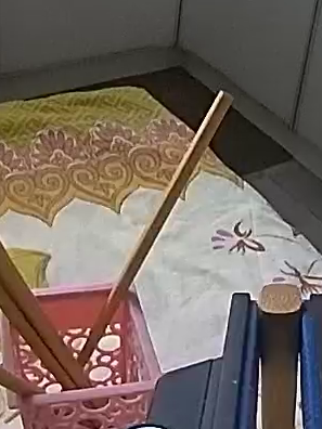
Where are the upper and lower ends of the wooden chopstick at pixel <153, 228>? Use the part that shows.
<229, 93> and <80, 363>
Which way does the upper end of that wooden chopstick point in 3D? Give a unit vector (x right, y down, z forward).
[0.48, -0.86, -0.19]
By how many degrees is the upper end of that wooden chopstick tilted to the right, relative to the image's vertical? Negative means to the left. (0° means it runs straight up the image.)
29
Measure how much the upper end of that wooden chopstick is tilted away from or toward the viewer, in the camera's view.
13 degrees toward the viewer
